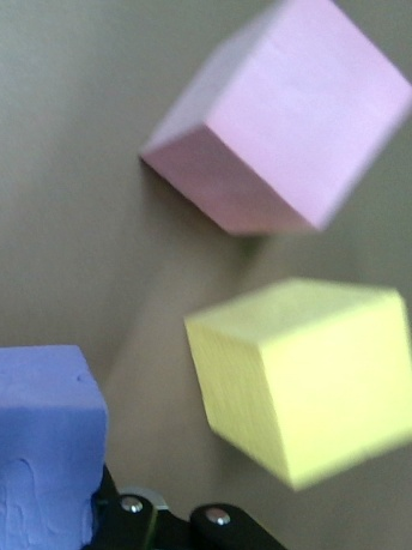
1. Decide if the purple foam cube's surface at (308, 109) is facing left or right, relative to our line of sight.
Right.
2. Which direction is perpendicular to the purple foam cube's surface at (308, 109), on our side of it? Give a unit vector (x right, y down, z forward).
x=0.46, y=0.11, z=-0.88
